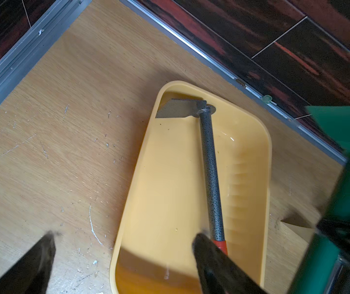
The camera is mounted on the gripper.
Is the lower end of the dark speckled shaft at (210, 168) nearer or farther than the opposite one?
Nearer
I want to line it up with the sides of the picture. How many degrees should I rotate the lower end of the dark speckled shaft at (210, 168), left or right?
Turn it 6° left
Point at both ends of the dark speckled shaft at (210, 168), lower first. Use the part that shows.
(218, 240) and (203, 103)
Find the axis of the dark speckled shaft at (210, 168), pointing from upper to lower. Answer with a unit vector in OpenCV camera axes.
x=0.06, y=0.97, z=-0.25
